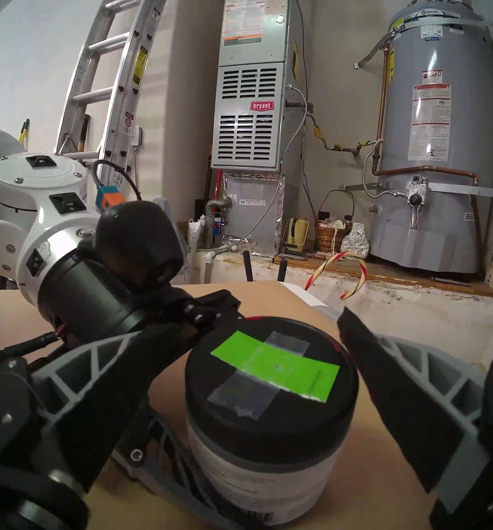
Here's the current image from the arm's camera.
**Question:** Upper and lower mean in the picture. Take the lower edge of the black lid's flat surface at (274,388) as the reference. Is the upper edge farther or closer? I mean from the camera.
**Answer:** Farther

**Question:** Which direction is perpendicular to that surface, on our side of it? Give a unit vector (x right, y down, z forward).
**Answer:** [0.02, -0.91, -0.42]

